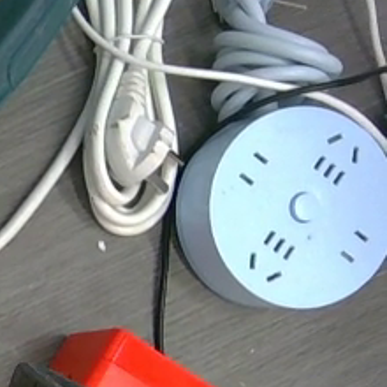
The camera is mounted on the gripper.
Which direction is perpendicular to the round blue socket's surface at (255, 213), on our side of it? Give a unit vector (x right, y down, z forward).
x=0.52, y=-0.11, z=-0.85
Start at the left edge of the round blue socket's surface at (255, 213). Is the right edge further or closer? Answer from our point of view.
Further.
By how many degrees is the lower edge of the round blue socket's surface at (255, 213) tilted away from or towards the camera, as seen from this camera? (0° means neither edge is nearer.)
Towards the camera by 5 degrees.
